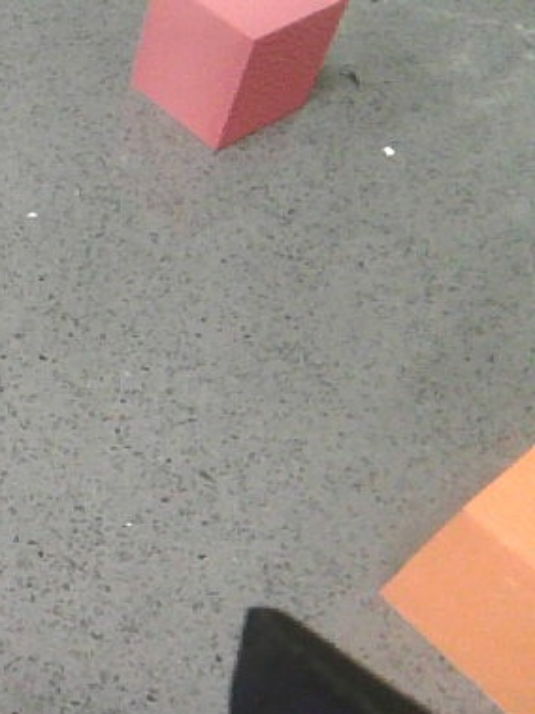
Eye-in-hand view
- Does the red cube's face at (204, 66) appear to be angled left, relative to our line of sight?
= Yes.
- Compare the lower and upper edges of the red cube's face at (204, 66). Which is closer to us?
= Upper.
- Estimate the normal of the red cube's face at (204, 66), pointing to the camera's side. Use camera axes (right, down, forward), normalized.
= x=-0.65, y=0.45, z=-0.62
